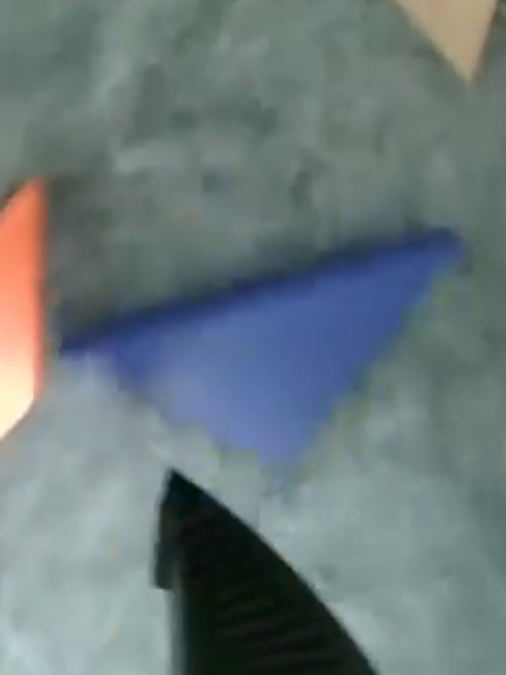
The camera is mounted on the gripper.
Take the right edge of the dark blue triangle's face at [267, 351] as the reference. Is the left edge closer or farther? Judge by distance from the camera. closer
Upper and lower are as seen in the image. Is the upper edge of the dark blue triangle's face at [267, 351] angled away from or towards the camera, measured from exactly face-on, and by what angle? 34° towards
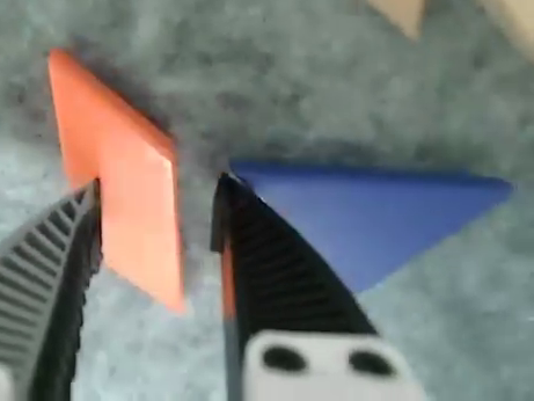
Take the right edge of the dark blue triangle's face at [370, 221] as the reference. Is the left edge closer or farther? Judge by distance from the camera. closer
